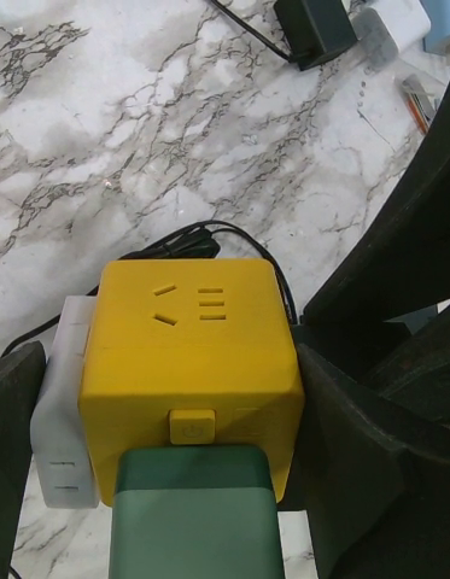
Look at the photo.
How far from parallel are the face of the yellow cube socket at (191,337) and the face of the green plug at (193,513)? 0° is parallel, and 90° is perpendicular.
4 degrees

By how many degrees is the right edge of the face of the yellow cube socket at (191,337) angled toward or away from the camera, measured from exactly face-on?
away by 1 degree

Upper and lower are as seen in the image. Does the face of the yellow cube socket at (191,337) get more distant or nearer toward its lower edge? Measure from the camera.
nearer

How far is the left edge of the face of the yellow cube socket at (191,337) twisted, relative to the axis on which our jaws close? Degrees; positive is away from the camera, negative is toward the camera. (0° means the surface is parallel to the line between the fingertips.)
0

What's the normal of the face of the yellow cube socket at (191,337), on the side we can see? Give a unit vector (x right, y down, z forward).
[0.05, -0.78, -0.62]

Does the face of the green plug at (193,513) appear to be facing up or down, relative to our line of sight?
up

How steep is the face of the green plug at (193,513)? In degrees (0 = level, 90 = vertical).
49 degrees

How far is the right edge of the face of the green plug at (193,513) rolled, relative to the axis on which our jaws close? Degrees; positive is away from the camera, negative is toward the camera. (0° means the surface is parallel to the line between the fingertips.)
-1

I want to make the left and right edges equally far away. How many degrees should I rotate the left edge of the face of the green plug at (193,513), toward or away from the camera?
0 degrees

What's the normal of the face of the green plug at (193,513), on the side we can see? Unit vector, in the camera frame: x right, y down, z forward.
[0.04, -0.74, -0.67]

